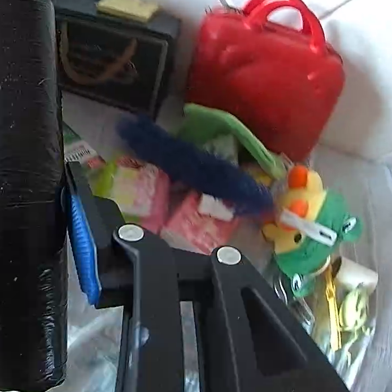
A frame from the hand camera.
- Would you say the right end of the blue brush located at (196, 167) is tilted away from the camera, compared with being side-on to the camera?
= No.
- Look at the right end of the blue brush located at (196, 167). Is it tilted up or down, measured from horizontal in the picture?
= Down.
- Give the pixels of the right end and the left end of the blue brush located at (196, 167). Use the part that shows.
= (271, 209) and (118, 125)
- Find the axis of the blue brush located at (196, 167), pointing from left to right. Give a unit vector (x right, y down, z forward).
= [0.79, 0.48, -0.38]
